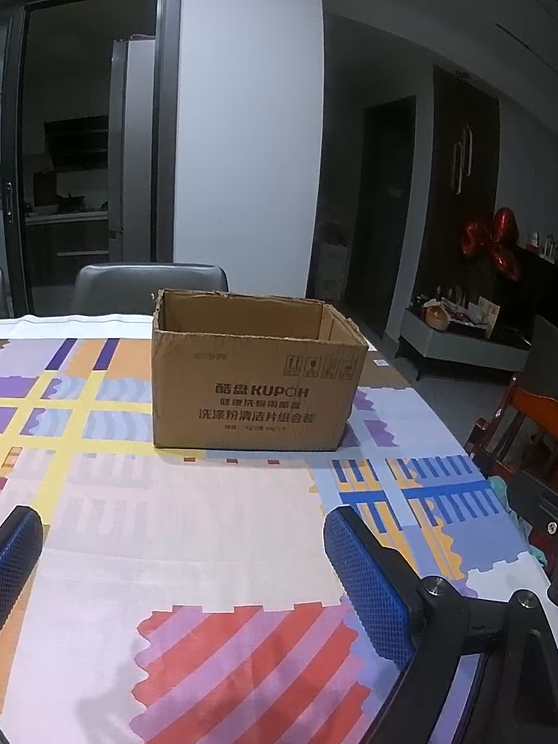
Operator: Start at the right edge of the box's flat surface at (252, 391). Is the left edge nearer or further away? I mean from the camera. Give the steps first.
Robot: Normal (right, down, forward): x=0.19, y=0.50, z=-0.84
Result: nearer
